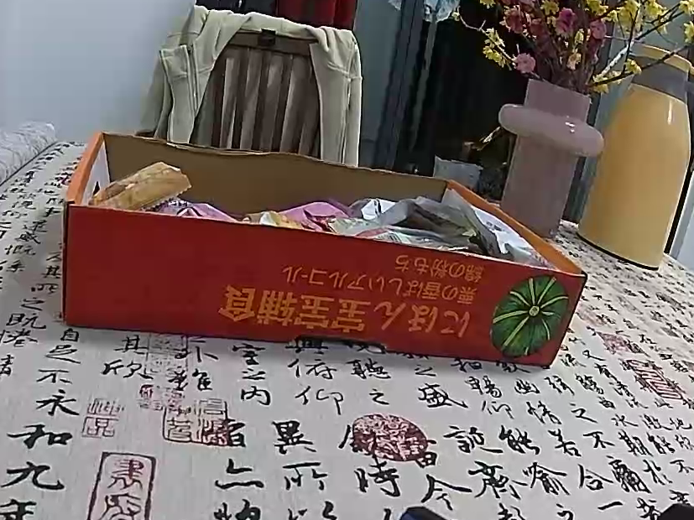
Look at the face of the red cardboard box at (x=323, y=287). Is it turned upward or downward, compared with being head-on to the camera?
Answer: down
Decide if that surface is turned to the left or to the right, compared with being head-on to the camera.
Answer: right
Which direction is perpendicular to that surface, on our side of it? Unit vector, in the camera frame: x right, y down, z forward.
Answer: [0.26, 0.41, -0.87]
